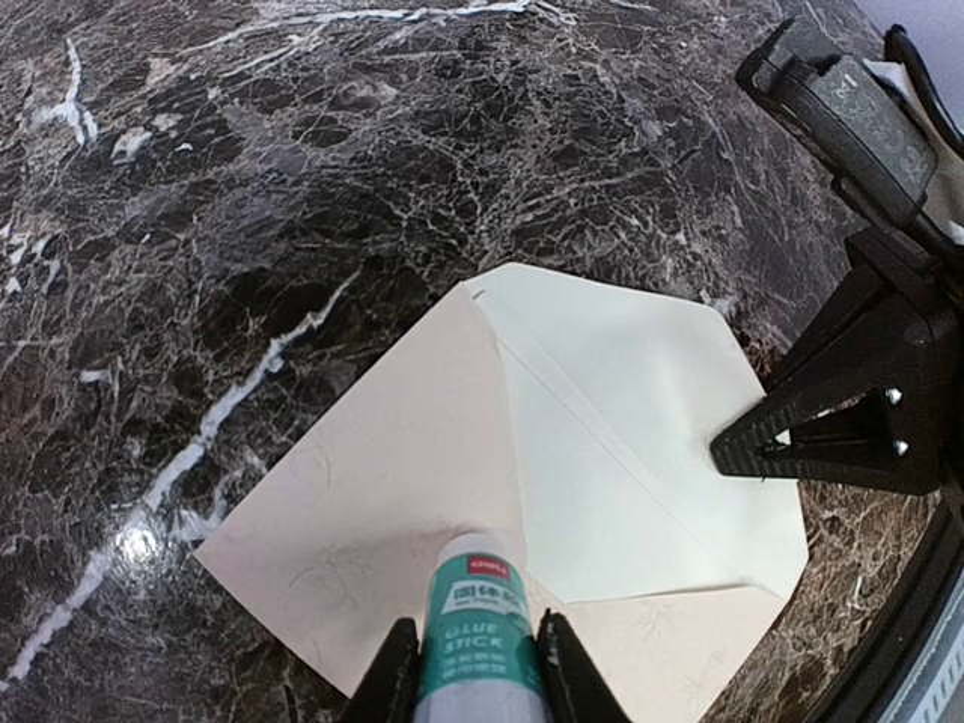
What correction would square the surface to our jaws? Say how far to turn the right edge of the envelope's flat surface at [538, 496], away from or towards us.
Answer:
turn it 14° towards us
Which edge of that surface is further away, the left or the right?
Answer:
right
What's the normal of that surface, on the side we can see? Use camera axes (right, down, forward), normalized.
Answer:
x=0.24, y=-0.23, z=-0.94
